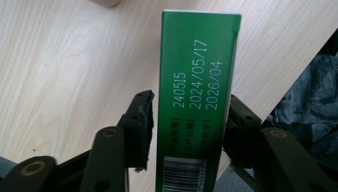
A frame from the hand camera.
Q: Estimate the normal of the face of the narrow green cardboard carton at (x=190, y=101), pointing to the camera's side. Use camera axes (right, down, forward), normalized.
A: [-0.08, 0.28, -0.96]
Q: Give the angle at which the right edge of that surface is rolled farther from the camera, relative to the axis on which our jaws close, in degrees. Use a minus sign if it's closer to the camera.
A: -5
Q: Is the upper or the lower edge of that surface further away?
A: lower
